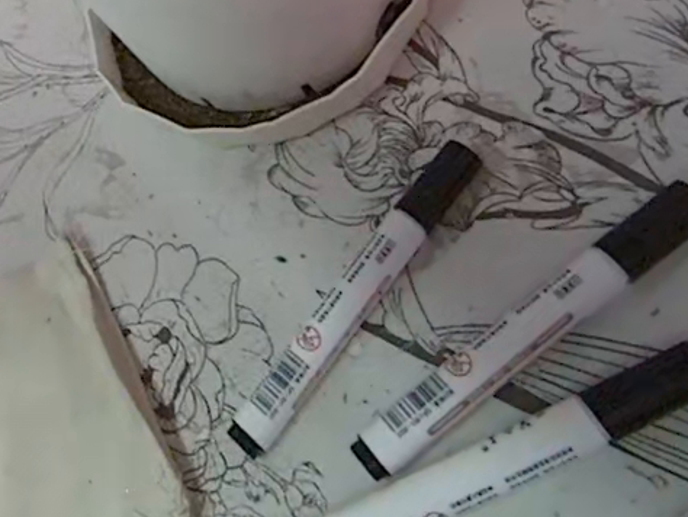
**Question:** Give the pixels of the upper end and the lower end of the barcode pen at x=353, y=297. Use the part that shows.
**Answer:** x=468, y=148 and x=238, y=446

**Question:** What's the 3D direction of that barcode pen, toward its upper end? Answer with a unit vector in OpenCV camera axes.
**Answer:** x=0.62, y=-0.77, z=0.15

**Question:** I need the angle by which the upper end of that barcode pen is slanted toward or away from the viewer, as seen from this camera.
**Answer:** 8 degrees away from the viewer

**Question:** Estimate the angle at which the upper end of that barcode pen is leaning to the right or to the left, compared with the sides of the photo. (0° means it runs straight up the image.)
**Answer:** 38 degrees to the right

